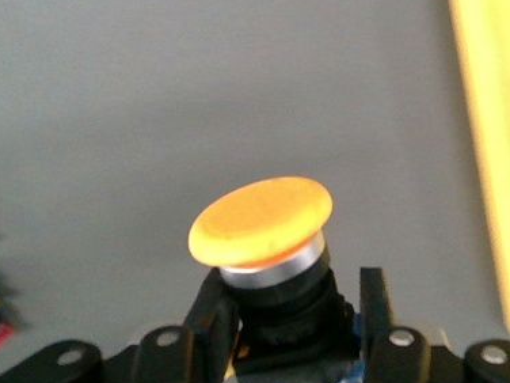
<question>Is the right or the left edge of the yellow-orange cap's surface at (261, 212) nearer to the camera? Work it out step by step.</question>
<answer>Normal (right, down, forward): x=-0.21, y=-0.87, z=-0.45
Result: the right edge</answer>
